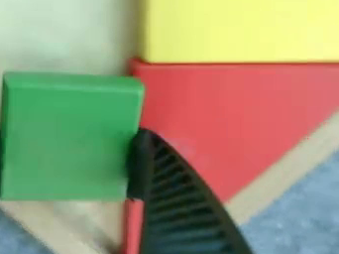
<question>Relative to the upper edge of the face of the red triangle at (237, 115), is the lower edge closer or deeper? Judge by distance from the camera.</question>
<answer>deeper</answer>
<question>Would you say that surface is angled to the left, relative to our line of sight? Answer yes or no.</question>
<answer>no</answer>
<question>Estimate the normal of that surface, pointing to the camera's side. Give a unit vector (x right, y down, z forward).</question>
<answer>(0.28, 0.41, -0.87)</answer>
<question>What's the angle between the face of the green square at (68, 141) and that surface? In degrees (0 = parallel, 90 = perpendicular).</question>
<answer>6°</answer>
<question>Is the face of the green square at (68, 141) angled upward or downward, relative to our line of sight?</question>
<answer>downward</answer>
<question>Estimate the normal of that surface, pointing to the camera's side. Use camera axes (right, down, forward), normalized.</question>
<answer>(0.26, 0.51, -0.82)</answer>
